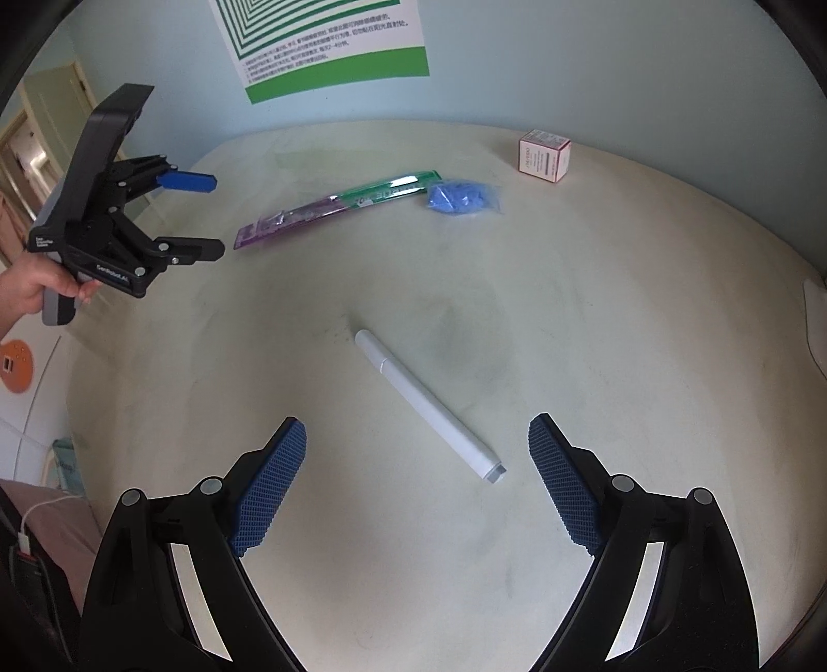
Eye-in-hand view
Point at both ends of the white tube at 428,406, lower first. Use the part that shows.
501,477 and 356,332
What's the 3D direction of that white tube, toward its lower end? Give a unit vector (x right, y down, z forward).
(0.65, 0.59, -0.49)
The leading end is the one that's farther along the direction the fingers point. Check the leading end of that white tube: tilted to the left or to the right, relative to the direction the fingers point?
to the left
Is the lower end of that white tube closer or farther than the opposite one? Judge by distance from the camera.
closer
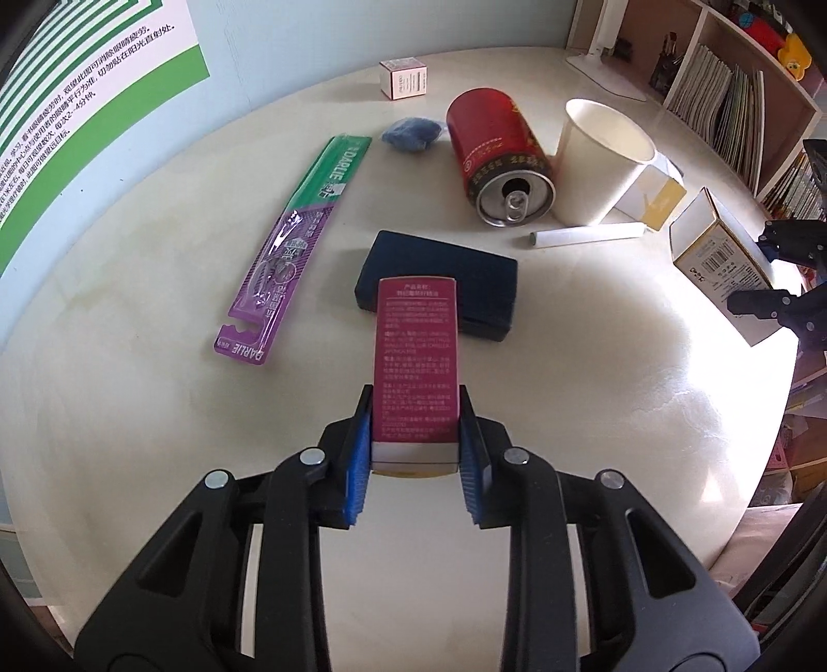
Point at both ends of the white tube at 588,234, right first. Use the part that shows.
648,228 and 528,242
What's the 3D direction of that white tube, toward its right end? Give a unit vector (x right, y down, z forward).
(0.97, -0.22, 0.10)
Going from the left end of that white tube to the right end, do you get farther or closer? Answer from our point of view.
farther
